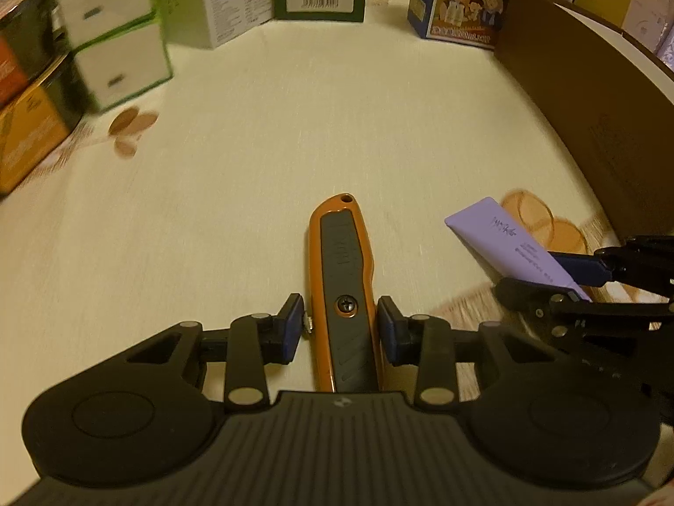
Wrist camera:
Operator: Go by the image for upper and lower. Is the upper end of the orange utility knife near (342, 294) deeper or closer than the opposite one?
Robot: deeper
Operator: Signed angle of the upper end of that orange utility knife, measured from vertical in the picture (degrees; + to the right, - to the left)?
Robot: -4
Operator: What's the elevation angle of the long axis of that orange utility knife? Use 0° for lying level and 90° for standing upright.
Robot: 1°
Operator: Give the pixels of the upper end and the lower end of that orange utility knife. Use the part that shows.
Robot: (335, 194) and (349, 394)
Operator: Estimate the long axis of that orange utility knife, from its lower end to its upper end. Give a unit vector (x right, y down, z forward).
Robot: x=-0.06, y=-0.86, z=0.50
